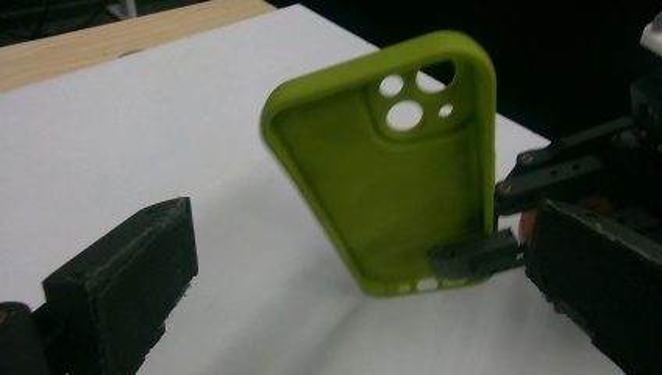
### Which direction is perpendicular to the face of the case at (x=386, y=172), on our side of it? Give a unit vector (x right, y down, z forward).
(0.06, 0.70, -0.72)

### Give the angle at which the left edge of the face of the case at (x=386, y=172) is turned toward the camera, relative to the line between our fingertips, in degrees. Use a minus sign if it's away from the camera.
4

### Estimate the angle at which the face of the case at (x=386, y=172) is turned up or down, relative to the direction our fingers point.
27° down

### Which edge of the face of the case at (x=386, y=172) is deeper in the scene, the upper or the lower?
Lower

